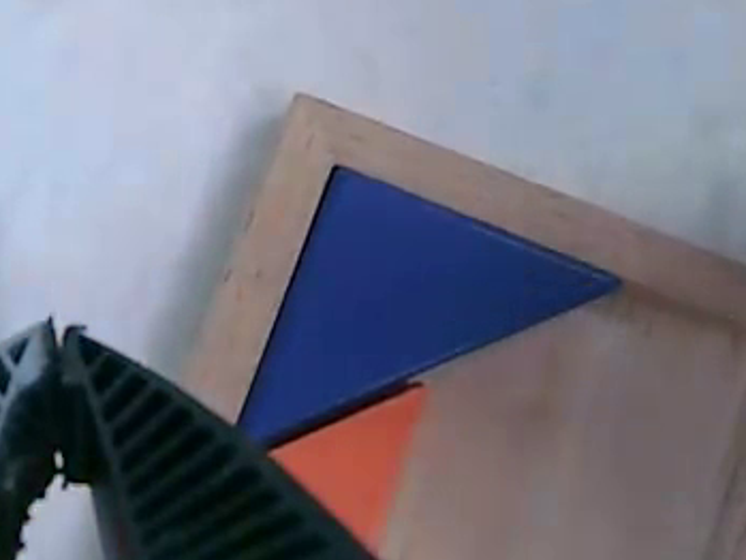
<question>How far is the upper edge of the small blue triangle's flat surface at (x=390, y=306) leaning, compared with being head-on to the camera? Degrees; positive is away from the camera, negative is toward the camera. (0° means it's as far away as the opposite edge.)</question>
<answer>5</answer>
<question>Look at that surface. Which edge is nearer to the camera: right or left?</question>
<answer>left</answer>
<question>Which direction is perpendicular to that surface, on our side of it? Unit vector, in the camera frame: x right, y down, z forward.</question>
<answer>(0.19, -0.10, -0.98)</answer>
